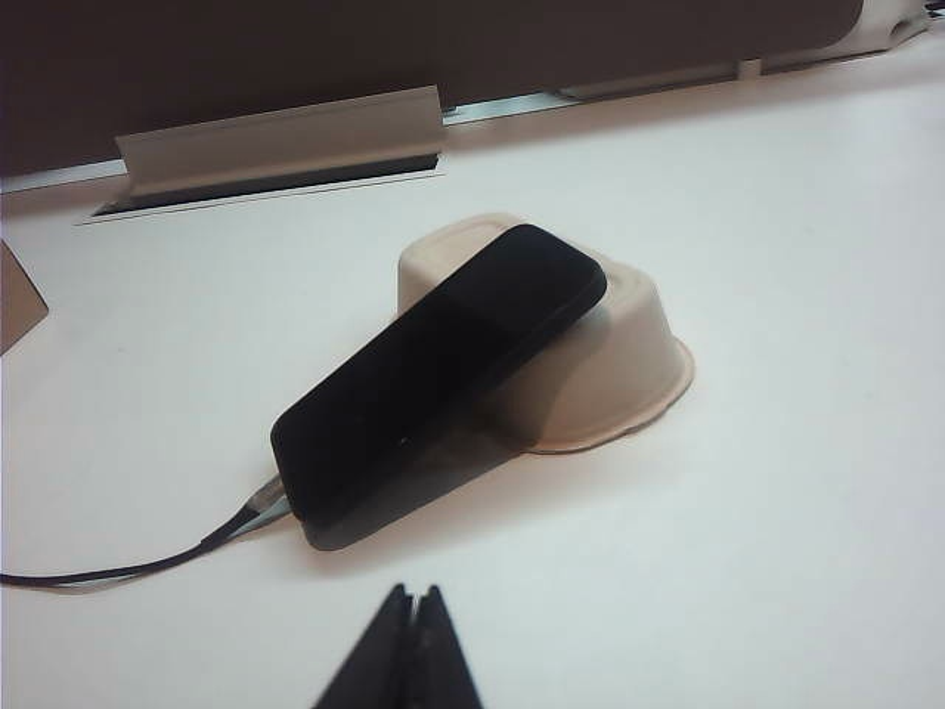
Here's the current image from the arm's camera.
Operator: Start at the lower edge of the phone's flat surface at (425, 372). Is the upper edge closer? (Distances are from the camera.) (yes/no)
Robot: No
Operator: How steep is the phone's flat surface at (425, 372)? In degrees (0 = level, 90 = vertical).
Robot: 21 deg
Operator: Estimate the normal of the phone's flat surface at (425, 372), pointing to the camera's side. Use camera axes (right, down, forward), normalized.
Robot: (-0.46, -0.59, -0.66)
